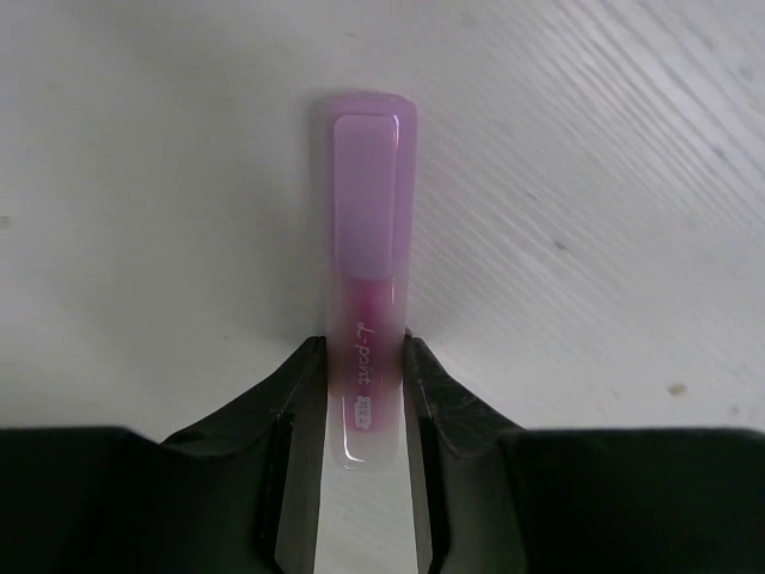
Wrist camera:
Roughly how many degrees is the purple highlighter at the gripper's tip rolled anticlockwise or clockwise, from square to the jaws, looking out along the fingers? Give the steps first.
Ends: upper (x=371, y=93); lower (x=365, y=469)
Axis, lower to upper (right, down, forward): [0.03, -0.92, -0.39]
Fingers: [0.00, -0.77, 0.64]
Result: Clockwise by 2 degrees
